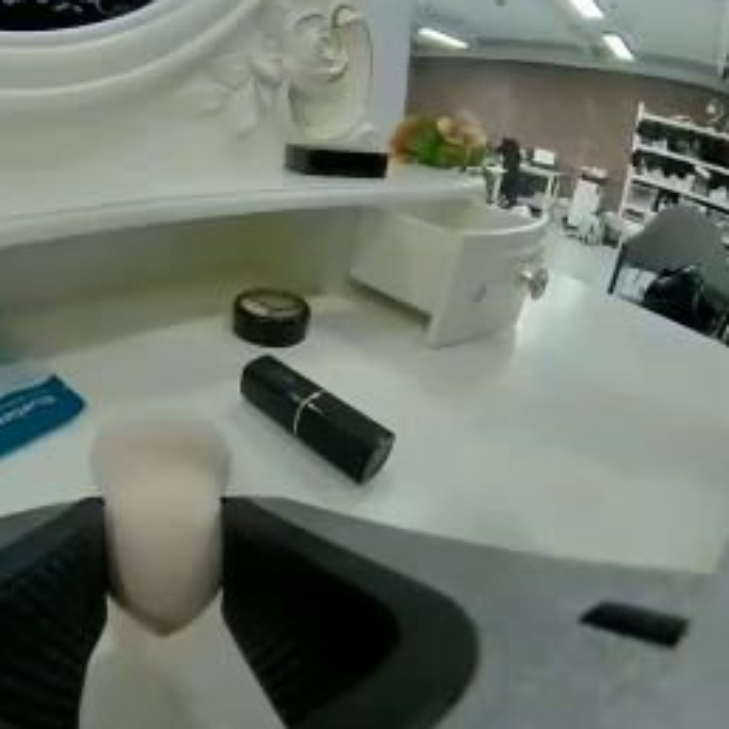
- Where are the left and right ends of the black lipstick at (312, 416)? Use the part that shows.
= (244, 369) and (384, 465)
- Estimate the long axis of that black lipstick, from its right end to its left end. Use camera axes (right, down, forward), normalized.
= (-0.82, -0.45, 0.36)
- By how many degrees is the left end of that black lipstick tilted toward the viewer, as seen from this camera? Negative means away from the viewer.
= -24
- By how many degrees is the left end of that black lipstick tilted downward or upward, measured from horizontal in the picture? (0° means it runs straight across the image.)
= 34 deg up
